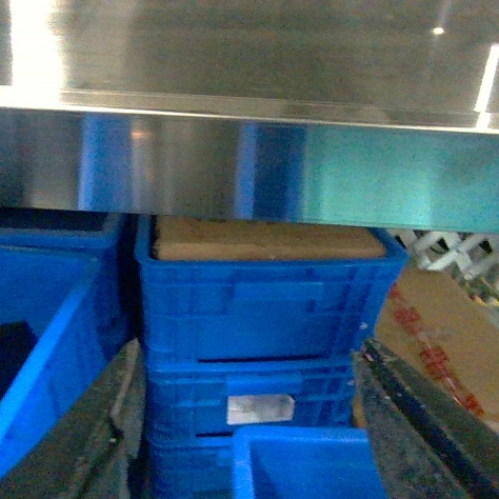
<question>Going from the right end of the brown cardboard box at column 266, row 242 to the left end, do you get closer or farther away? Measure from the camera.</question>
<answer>Closer</answer>
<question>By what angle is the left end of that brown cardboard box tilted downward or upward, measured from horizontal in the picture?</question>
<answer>2° up</answer>
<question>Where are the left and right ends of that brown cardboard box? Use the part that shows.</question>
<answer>column 154, row 239 and column 385, row 245</answer>
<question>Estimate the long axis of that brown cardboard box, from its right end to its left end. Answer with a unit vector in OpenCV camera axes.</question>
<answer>[-0.98, -0.03, -0.17]</answer>
